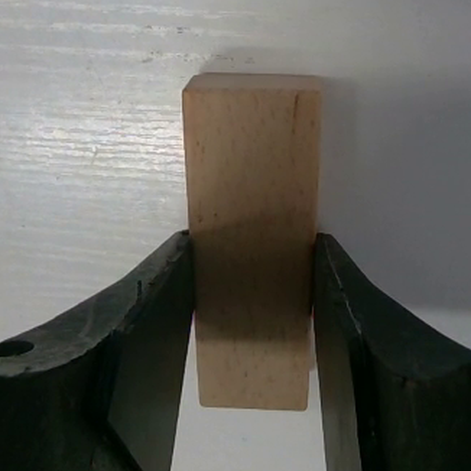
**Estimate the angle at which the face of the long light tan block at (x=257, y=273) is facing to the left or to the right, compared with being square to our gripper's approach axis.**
3 deg to the left

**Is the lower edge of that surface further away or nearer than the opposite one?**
Further away

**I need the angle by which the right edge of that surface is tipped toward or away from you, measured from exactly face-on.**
5 deg toward me

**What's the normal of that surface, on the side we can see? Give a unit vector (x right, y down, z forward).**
x=-0.11, y=0.48, z=-0.87

